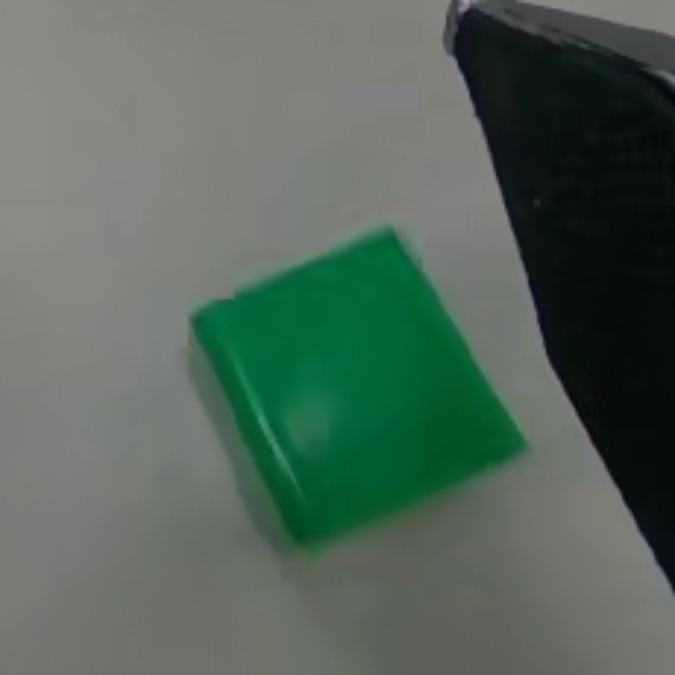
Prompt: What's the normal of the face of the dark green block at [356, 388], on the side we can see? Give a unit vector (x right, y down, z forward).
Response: x=0.06, y=-0.29, z=-0.95

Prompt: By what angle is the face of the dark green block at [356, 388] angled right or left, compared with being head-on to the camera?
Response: 4 degrees right

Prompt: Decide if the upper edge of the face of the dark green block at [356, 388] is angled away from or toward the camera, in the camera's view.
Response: away

